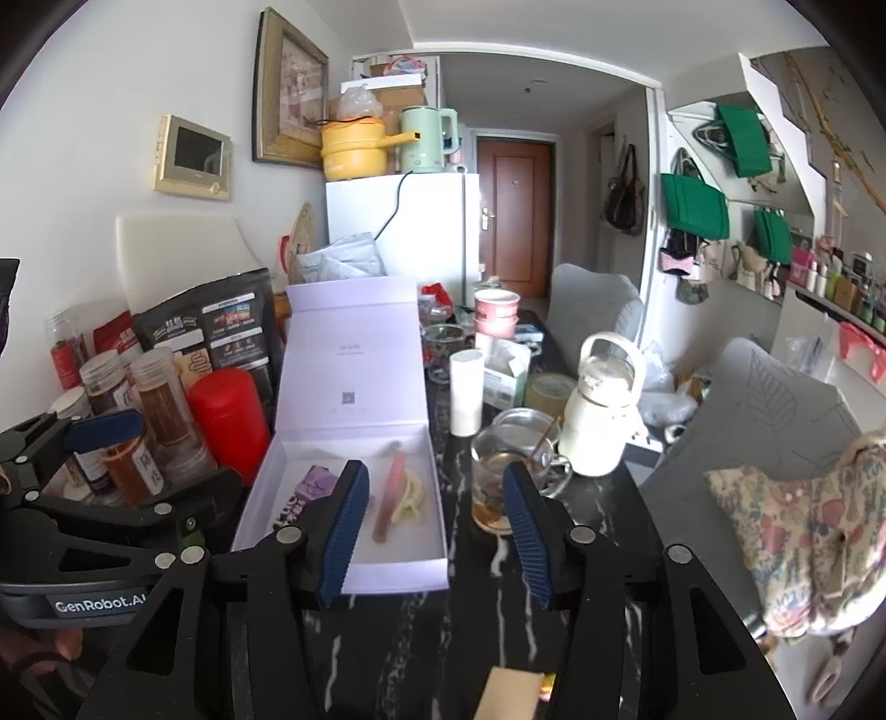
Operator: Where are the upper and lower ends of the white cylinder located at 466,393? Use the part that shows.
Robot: 467,348 and 465,437
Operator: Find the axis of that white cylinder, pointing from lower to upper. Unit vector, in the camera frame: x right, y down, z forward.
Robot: x=-0.02, y=-0.92, z=-0.40
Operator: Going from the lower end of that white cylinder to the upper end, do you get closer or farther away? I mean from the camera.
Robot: Closer.
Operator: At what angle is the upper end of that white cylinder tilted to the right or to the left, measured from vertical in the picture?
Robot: 1 deg to the right.
